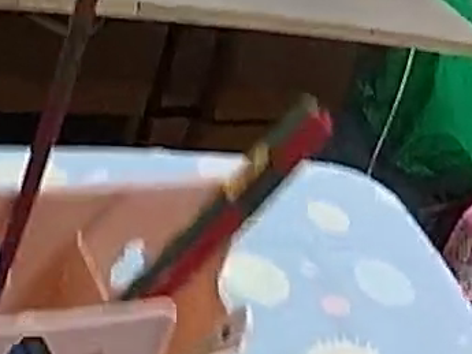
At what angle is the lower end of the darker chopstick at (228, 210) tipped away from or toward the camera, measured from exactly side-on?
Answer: Away by 18°.
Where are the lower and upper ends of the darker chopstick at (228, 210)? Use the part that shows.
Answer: (128, 310) and (322, 107)
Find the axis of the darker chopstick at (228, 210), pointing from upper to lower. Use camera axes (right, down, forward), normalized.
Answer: [-0.67, 0.69, 0.27]
